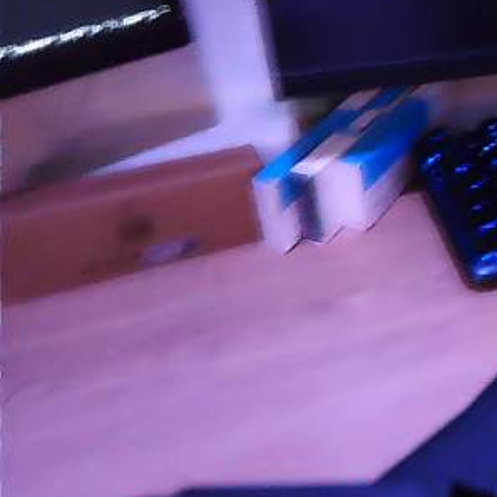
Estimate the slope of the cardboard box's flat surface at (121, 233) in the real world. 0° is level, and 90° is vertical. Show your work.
Normal (right, down, forward): x=0.10, y=0.56, z=-0.82
Up: x=-0.19, y=-0.79, z=-0.58
Result: 89 deg
